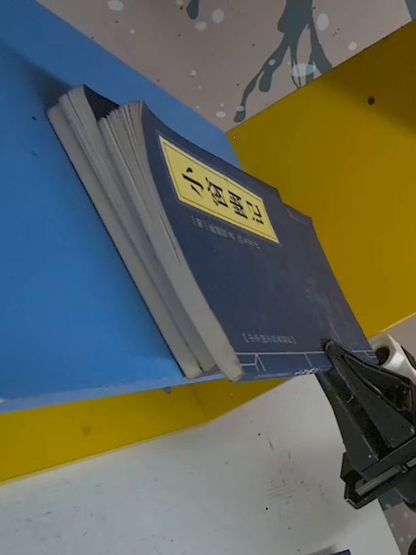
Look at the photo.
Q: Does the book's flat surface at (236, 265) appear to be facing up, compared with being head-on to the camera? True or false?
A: true
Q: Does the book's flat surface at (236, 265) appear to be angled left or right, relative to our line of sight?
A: right
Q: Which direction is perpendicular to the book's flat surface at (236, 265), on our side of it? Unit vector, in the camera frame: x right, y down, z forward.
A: [0.74, -0.46, -0.49]
